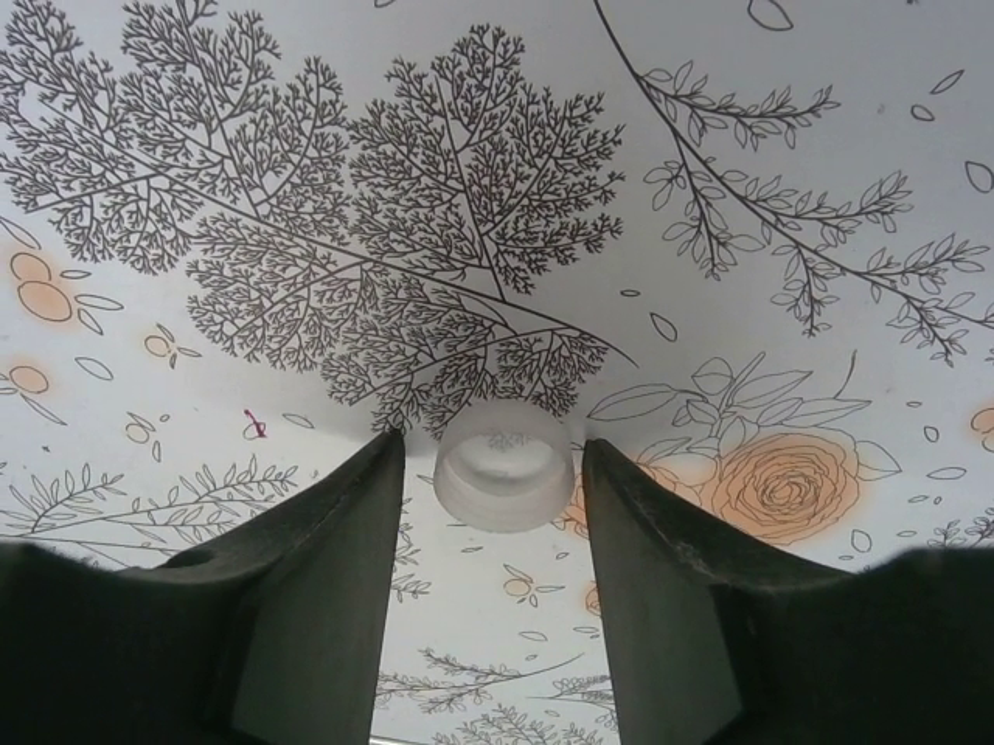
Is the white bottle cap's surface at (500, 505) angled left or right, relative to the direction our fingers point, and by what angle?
4 deg left
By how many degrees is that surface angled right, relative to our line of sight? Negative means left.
-4
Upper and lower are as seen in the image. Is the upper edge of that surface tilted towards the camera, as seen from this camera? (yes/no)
Yes
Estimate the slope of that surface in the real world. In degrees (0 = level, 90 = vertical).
14 deg
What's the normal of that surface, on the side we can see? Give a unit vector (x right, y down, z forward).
(-0.06, 0.32, -0.95)
